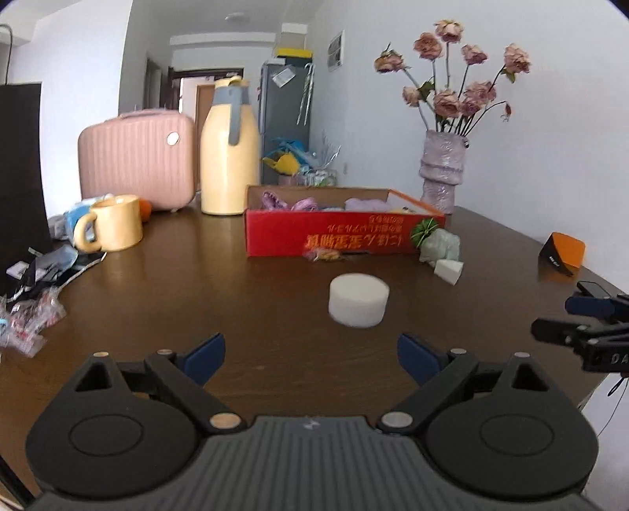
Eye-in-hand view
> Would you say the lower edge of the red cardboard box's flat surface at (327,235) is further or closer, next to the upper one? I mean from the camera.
Further.
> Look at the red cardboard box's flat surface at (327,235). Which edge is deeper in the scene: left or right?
Right.
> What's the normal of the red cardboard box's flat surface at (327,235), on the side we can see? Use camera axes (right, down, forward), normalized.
[0.20, 0.45, -0.87]
